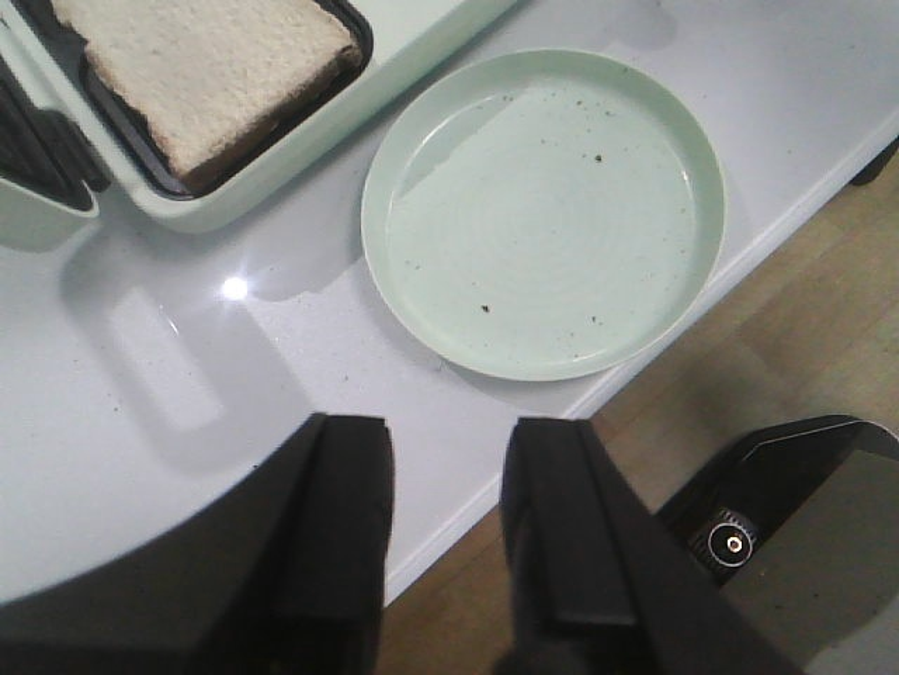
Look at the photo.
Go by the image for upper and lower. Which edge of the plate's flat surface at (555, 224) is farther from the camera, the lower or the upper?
upper
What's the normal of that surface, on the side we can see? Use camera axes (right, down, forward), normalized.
[-0.14, -0.24, -0.96]
